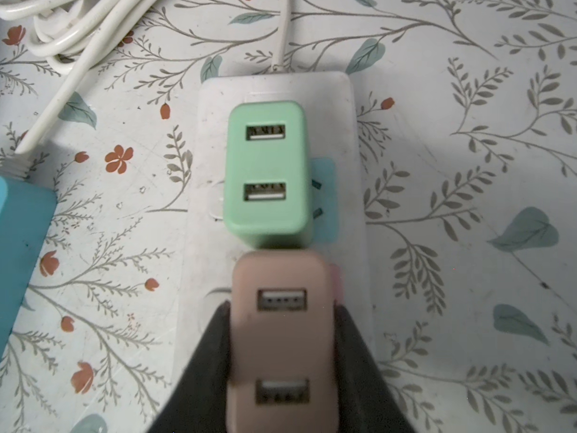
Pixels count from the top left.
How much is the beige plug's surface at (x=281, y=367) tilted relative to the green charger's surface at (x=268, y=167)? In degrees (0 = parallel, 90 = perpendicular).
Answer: 6°
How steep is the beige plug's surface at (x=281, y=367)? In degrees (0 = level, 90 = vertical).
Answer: 6°
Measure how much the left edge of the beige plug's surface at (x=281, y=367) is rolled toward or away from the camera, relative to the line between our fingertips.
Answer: away by 3°
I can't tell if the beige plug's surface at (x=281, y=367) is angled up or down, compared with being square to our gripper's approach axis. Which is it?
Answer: up
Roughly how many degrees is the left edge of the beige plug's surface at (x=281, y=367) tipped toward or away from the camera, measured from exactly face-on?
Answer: away by 3°
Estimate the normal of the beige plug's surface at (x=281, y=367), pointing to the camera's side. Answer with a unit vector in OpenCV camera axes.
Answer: x=-0.03, y=-0.04, z=-1.00
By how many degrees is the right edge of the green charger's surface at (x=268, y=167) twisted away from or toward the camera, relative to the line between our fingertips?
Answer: toward by 5°
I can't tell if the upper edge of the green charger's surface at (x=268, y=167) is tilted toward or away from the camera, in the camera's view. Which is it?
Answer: away
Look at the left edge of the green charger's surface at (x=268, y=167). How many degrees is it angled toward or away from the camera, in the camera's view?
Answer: away by 7°
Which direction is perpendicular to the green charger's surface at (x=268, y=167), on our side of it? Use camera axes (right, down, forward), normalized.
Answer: x=-0.06, y=-0.14, z=-0.99
